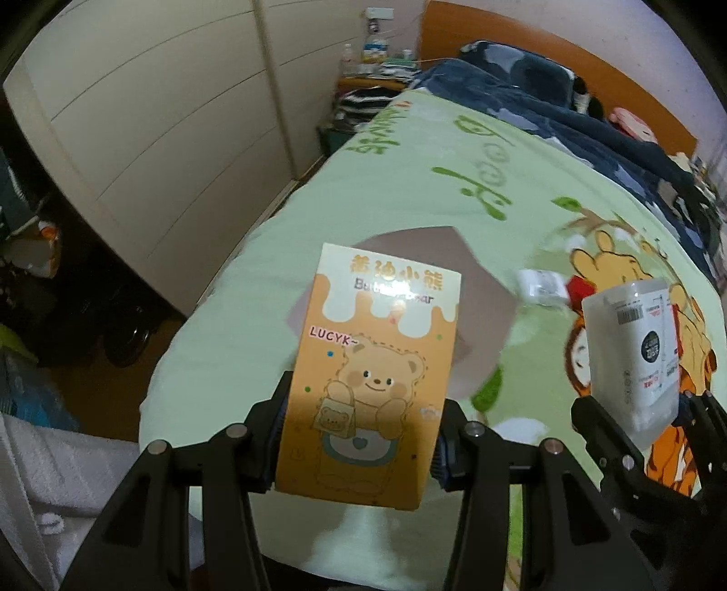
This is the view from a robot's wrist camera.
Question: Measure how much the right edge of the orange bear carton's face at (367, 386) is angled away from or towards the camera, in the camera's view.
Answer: away by 4 degrees

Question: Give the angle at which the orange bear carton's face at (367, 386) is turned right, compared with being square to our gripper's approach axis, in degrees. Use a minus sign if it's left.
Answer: 0

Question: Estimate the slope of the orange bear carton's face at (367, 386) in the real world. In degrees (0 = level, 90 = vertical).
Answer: 14 degrees

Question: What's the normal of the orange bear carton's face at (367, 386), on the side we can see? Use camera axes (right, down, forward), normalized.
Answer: [0.05, -0.25, -0.97]

